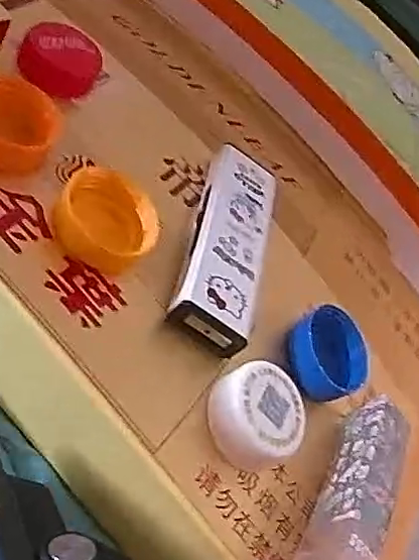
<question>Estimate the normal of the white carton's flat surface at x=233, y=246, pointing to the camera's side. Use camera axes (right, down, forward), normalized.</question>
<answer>[0.57, -0.47, -0.67]</answer>
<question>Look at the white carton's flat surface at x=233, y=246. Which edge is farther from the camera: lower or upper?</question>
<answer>upper</answer>
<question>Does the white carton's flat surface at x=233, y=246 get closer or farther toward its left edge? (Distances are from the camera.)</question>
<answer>closer</answer>
